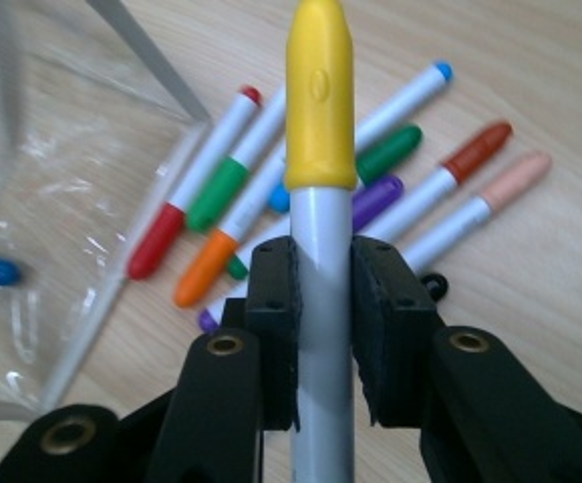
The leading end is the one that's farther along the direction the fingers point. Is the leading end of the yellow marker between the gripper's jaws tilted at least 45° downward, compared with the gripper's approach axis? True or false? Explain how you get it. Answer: Ends: upper 317,0; lower 323,189
Axis, lower to upper (right, down, forward): x=-0.03, y=-1.00, z=0.05
Fingers: x=-0.02, y=-0.31, z=0.95
Result: false
